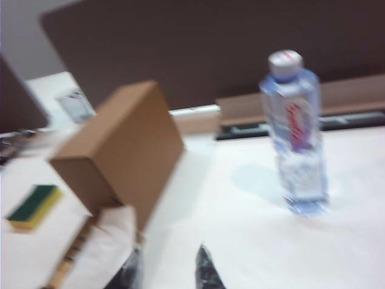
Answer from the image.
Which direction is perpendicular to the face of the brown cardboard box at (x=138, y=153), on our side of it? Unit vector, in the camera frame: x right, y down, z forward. [0.89, -0.08, -0.44]
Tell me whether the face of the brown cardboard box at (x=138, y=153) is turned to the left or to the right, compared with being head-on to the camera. Right.
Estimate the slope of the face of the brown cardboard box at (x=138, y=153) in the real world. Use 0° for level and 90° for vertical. 88 degrees.
